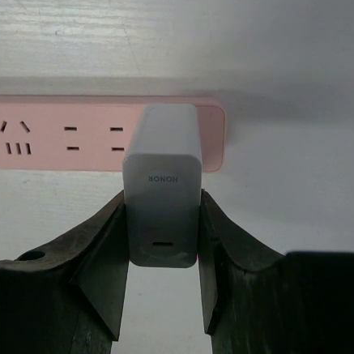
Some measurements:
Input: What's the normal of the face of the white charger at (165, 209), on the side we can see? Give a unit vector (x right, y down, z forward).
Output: x=-0.01, y=0.42, z=-0.91
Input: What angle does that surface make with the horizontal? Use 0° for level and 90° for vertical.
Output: 2°.
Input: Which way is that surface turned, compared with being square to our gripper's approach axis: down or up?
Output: Up.
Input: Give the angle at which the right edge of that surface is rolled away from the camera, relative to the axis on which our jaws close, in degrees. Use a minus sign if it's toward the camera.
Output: 0
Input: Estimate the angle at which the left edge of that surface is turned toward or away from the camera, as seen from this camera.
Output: 3° away from the camera.
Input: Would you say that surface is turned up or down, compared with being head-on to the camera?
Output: Down.
